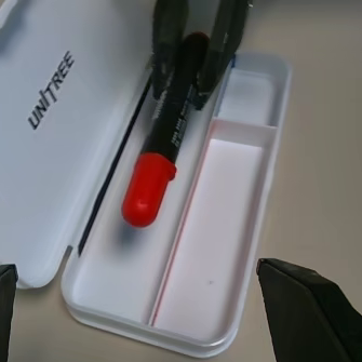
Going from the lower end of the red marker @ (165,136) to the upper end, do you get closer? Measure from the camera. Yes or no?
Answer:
no
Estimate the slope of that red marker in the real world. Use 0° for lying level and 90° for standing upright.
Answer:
1 degree
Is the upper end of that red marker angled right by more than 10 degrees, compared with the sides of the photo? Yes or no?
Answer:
yes
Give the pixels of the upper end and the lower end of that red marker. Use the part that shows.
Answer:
(200,33) and (134,226)
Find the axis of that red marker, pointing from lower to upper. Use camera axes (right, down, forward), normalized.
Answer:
[0.21, -0.75, 0.62]
